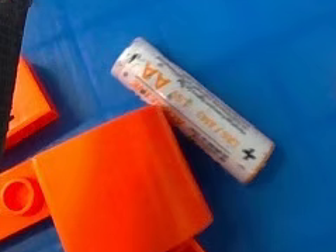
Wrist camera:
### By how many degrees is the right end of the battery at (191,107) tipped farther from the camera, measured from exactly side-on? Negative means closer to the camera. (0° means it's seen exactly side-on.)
3

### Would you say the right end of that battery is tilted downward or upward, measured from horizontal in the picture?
downward

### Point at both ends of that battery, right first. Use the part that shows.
(263,167) and (123,51)

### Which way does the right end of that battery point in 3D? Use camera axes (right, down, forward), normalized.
(0.78, 0.63, 0.04)

